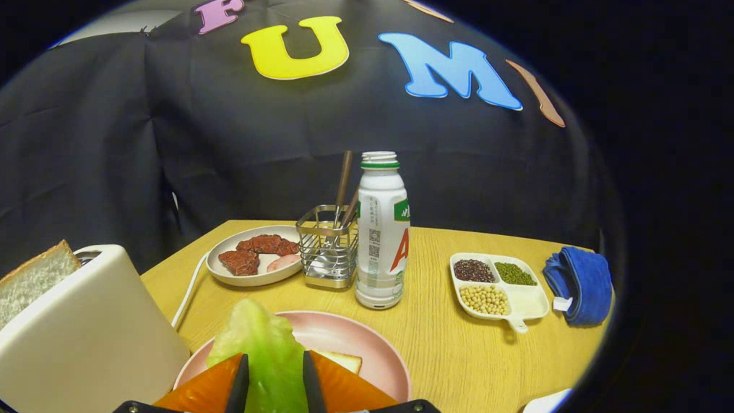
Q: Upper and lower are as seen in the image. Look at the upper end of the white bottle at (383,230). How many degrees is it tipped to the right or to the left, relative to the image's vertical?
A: left by 1 deg
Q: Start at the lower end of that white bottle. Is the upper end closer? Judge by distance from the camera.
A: yes
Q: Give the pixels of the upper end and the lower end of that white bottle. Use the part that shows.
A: (377,151) and (379,309)
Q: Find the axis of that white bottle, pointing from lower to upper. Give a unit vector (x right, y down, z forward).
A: x=-0.04, y=-0.99, z=-0.16
